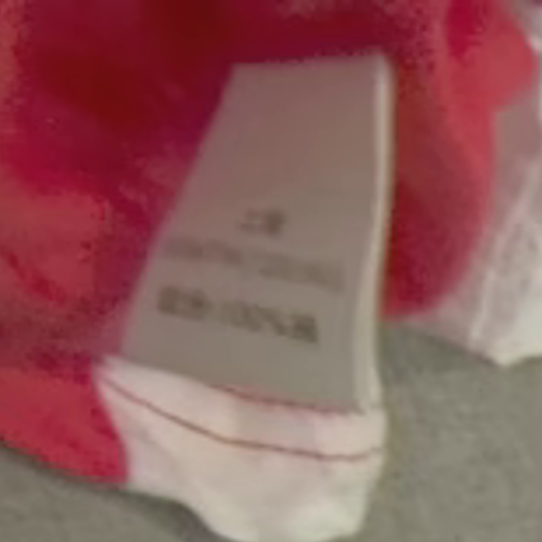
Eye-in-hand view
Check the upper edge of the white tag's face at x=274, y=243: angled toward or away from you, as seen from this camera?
away

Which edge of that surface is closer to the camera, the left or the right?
right

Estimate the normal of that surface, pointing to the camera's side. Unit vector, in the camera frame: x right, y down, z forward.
x=-0.68, y=-0.30, z=-0.67

